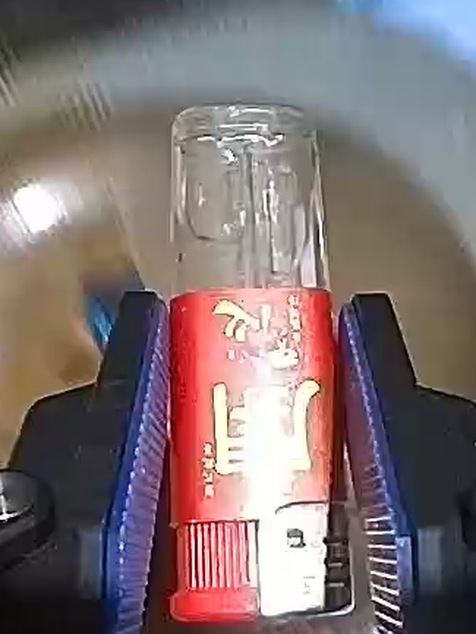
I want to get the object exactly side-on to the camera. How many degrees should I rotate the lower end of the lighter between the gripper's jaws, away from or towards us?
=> turn it 21 degrees away from us
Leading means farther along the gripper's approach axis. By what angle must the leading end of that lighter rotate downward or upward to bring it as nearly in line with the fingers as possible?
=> turn it 39 degrees down
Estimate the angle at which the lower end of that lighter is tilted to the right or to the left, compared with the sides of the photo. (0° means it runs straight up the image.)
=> 1 degree right
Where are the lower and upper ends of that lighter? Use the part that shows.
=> (256, 625) and (248, 104)
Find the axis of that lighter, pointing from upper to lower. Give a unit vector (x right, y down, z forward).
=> [0.01, 0.93, -0.37]
